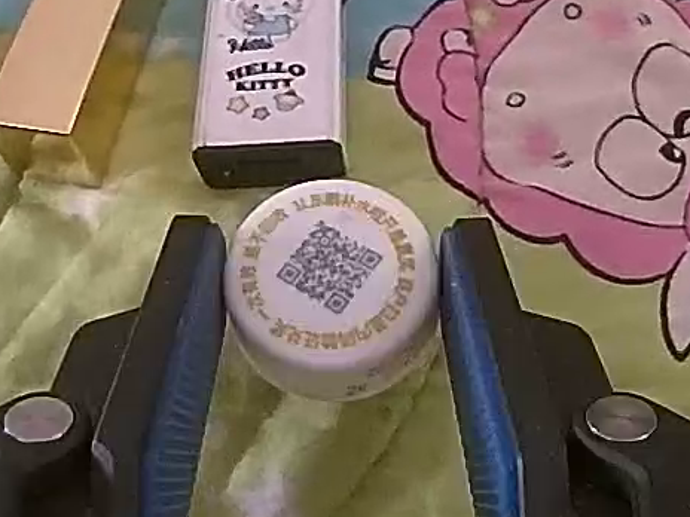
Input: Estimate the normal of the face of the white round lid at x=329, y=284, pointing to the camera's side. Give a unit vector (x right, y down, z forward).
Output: x=-0.06, y=-0.35, z=-0.94
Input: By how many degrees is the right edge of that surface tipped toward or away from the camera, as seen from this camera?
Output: 5 degrees toward the camera
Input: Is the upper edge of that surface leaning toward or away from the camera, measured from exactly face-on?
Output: away from the camera
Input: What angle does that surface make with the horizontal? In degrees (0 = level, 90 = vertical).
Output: 4 degrees
